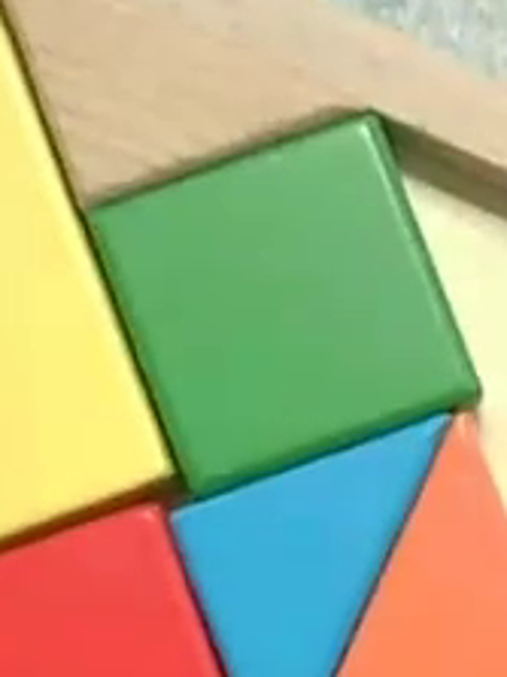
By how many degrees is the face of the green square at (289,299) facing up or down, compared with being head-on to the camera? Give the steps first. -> Normal (right, down, forward): (-0.15, -0.22, -0.96)
Result: up by 15°
